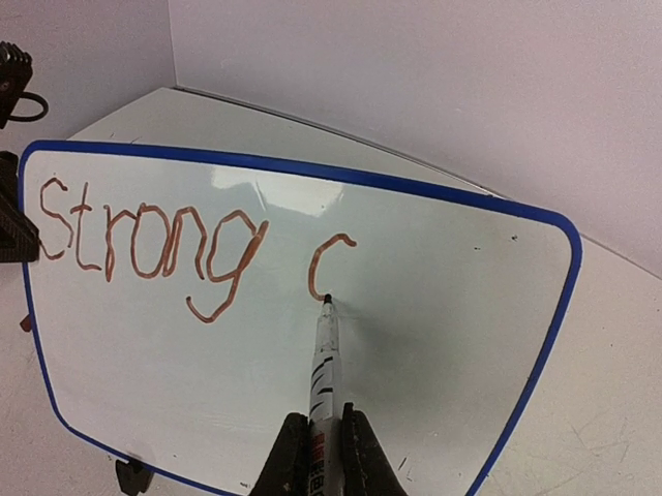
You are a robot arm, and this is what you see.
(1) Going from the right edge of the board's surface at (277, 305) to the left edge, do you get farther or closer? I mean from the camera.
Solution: Farther
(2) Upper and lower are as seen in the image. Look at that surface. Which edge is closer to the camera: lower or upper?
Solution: Upper
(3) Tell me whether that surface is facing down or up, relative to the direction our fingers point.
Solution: Up
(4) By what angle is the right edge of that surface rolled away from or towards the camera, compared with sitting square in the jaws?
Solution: 6 degrees towards
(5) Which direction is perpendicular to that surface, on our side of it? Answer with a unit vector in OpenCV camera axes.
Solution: (-0.09, 0.26, -0.96)
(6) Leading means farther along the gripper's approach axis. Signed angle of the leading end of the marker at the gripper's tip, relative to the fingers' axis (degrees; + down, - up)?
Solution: 7
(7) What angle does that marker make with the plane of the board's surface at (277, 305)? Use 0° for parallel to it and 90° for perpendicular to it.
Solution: 83 degrees
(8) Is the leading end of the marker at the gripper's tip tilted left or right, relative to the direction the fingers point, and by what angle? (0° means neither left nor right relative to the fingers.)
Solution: 1 degree right
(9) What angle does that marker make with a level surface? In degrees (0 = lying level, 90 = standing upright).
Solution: 27 degrees
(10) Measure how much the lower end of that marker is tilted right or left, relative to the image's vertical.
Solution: 1 degree left
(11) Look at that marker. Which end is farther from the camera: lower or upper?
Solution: Upper
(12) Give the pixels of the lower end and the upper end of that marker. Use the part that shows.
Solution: (324, 495) and (328, 295)
